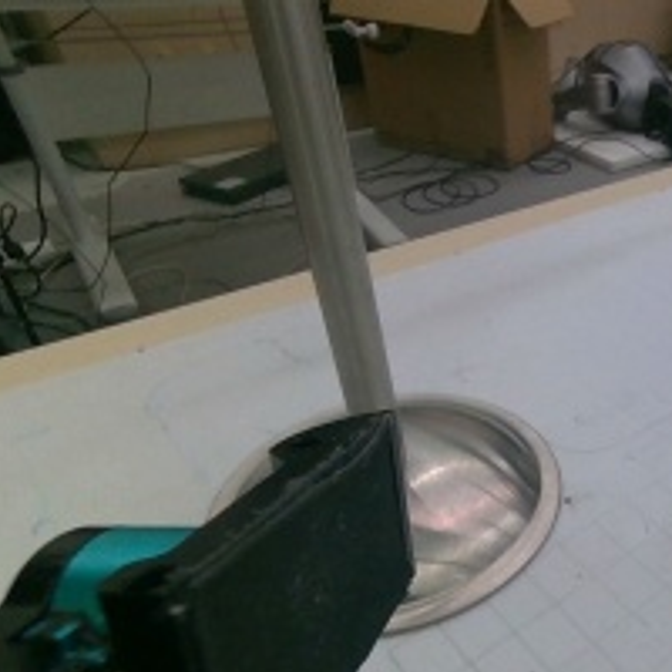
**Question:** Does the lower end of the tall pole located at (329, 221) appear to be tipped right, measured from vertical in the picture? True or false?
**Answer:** True

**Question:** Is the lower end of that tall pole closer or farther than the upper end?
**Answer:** Farther

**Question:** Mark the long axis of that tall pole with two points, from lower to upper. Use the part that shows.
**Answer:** (370, 412) and (282, 1)

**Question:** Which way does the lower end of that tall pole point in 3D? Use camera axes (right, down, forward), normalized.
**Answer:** [0.17, 0.85, 0.50]

